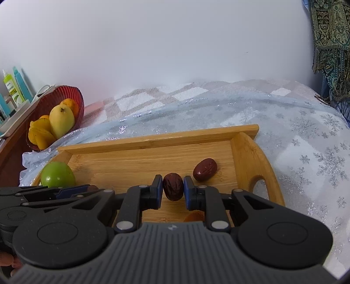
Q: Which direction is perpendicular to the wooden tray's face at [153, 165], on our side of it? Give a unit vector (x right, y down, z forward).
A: (-0.22, -0.68, -0.69)
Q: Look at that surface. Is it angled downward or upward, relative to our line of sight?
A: Up
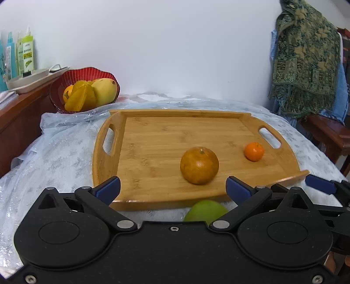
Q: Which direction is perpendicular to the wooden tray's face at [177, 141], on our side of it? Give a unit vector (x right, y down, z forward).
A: (0.09, -0.82, -0.57)
